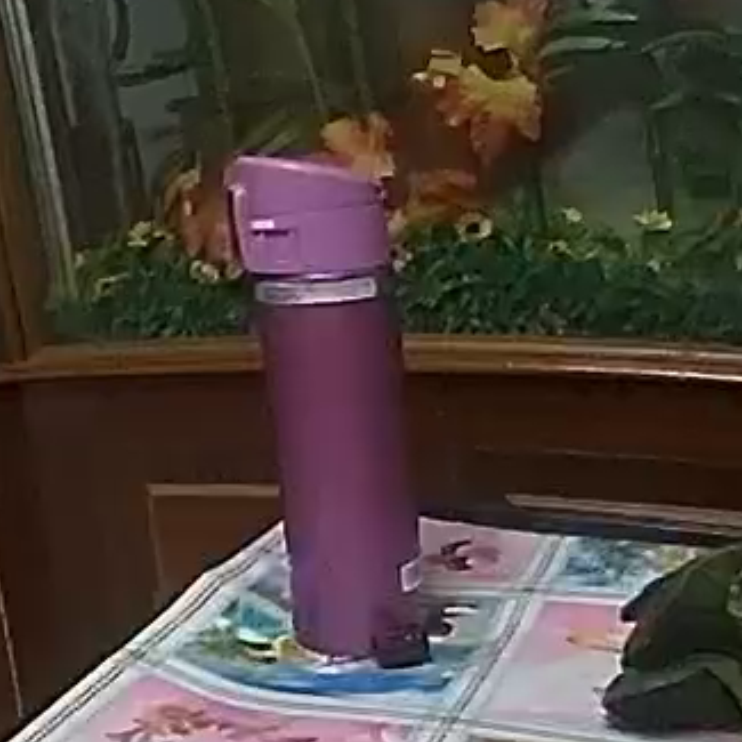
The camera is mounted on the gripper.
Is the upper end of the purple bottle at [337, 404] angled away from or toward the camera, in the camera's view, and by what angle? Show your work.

Ends: upper [302, 149]; lower [360, 661]
Axis, lower to upper (right, down, forward): [-0.08, -0.98, -0.20]
Result: 13 degrees toward

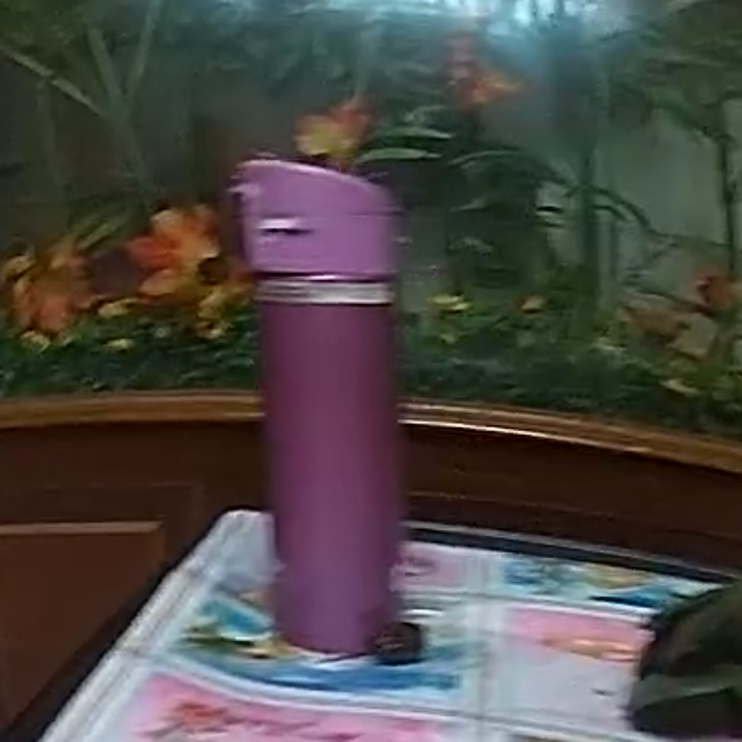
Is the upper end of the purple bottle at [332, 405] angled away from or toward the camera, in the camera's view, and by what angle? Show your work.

Ends: upper [315, 156]; lower [336, 659]
Axis, lower to upper (right, down, forward): [0.01, -0.99, -0.14]
Result: 11 degrees toward

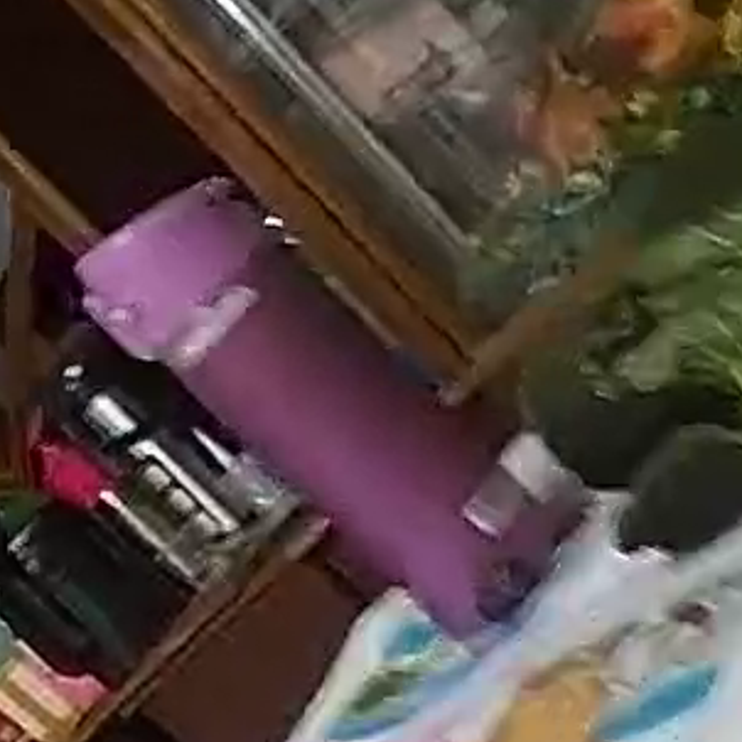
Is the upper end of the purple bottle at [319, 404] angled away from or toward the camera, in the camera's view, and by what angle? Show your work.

Ends: upper [127, 205]; lower [516, 608]
Axis, lower to upper (right, down, forward): [-0.68, -0.73, -0.06]
Result: 3 degrees toward

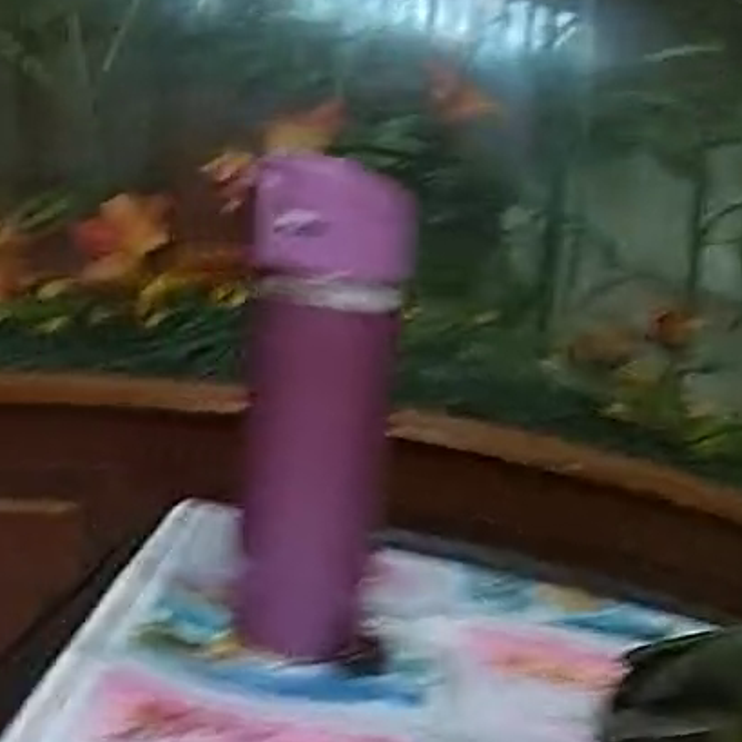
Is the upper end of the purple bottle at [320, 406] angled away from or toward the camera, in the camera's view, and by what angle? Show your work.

Ends: upper [348, 160]; lower [285, 657]
Axis, lower to upper (right, down, forward): [0.16, -0.98, -0.12]
Result: 10 degrees toward

